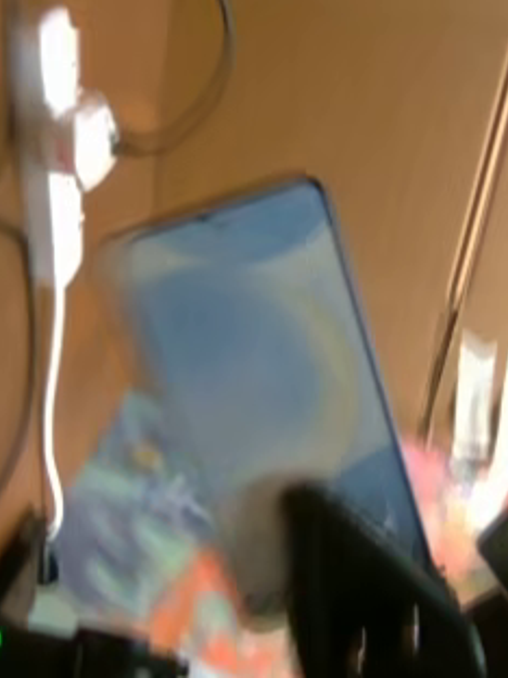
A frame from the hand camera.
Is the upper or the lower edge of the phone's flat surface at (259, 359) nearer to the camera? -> upper
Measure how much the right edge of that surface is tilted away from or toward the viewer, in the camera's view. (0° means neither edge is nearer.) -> away by 9 degrees
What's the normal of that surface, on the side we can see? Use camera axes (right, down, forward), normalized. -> x=0.14, y=0.23, z=-0.96
